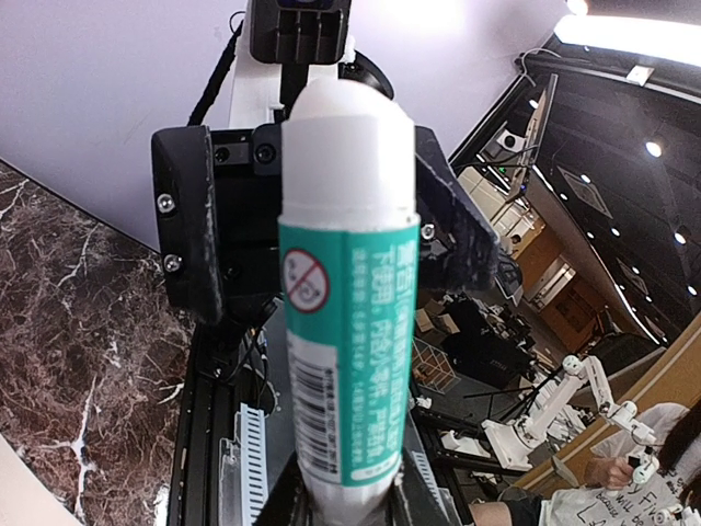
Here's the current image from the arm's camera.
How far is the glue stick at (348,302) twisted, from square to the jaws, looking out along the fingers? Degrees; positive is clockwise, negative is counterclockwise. 1
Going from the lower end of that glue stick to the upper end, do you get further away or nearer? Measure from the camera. nearer
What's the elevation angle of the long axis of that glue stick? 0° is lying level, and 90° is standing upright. 52 degrees
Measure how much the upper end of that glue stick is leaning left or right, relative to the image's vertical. 0 degrees
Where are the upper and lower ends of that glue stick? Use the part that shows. (349,79) and (345,524)
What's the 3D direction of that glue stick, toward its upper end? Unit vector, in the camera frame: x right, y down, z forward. x=0.01, y=-0.96, z=-0.26
